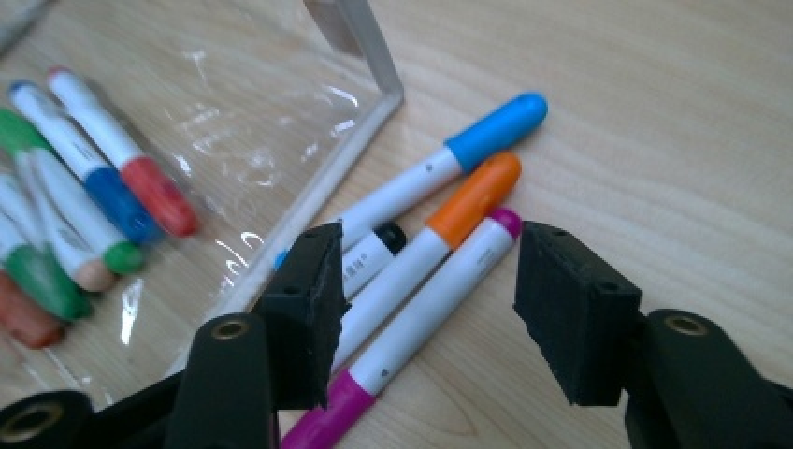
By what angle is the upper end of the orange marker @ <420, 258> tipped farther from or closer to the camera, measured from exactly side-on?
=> Farther from the camera by 5°
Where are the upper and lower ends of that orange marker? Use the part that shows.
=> <517, 157> and <322, 359>
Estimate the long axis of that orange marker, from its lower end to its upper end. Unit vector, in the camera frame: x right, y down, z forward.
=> (0.70, -0.71, 0.09)
